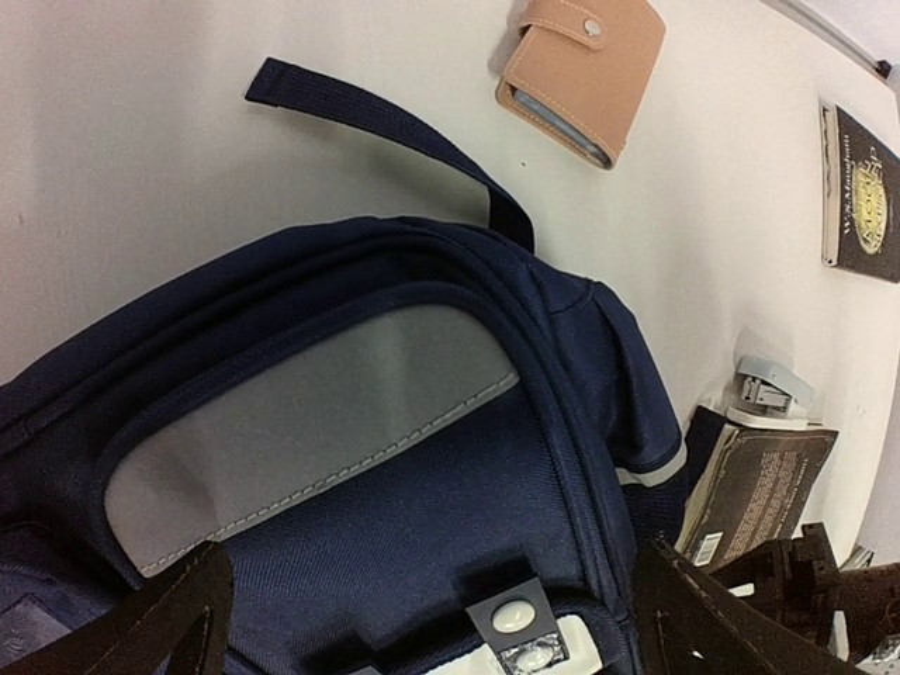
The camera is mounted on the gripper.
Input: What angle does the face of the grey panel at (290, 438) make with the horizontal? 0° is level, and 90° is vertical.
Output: 13 degrees
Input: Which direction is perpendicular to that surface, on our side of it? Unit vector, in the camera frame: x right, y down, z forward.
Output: x=0.22, y=-0.02, z=-0.97
